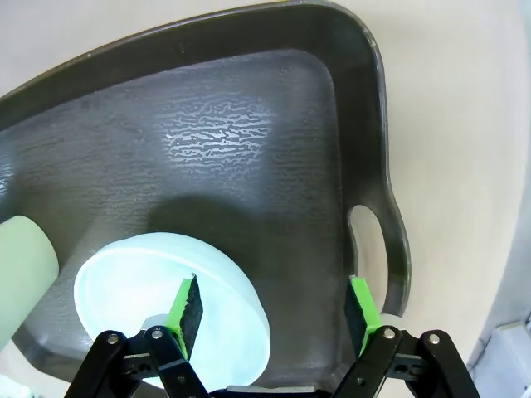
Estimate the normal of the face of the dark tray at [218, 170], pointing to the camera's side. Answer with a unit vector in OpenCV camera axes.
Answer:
(-0.08, 0.37, -0.93)
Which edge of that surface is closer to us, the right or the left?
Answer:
right
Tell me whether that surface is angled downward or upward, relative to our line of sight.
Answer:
down
